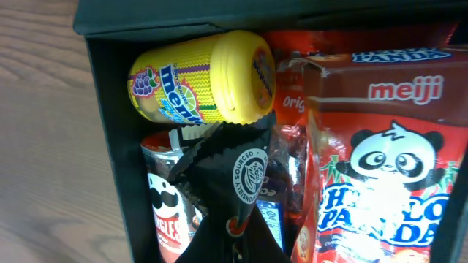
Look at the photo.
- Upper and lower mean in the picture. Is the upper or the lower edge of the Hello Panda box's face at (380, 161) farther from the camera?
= Lower
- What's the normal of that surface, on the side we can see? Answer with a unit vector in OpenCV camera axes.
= x=-0.25, y=0.36, z=-0.90
